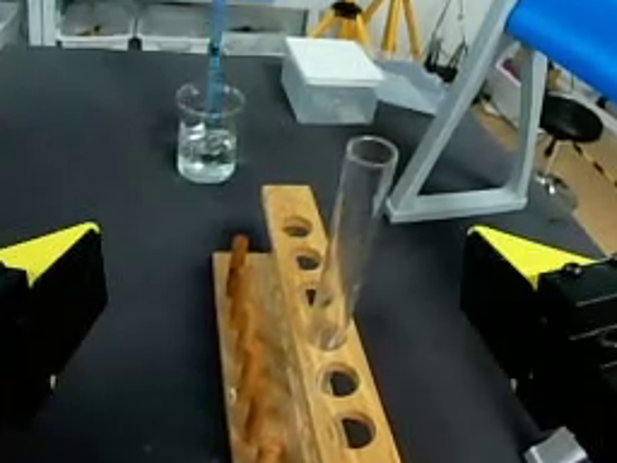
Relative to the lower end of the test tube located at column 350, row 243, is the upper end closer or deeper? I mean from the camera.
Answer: Closer.
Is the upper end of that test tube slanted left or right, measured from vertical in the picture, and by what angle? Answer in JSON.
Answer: {"direction": "right", "degrees": 14}
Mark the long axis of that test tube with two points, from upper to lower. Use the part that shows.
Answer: column 376, row 136 and column 322, row 348
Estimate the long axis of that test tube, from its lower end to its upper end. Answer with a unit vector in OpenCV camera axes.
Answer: [0.12, -0.71, -0.69]
